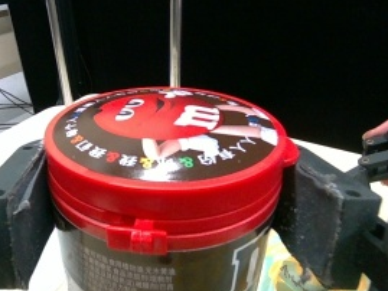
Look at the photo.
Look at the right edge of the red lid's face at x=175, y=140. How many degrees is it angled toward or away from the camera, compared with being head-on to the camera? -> 5 degrees away
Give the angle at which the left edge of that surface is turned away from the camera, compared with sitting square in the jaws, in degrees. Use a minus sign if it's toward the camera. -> 1
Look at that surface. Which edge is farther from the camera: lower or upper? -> Upper
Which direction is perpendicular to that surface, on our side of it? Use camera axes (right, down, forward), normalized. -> x=0.08, y=-0.85, z=-0.52
